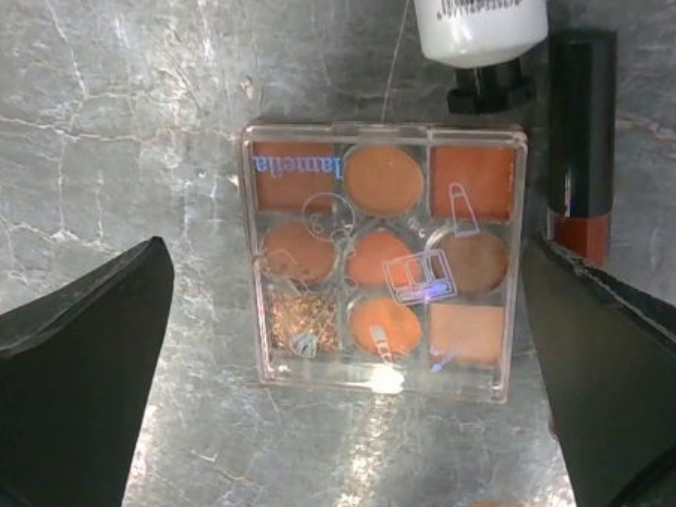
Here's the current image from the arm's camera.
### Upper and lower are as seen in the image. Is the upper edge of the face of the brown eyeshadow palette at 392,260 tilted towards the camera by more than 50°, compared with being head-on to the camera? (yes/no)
No

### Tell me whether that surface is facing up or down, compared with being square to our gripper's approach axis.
Up

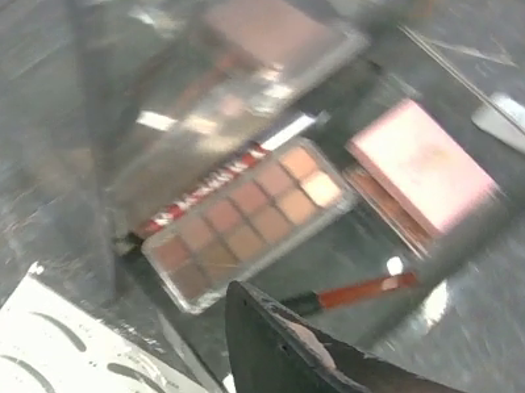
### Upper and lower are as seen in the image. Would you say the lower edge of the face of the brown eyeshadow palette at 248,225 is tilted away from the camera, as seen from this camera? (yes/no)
No

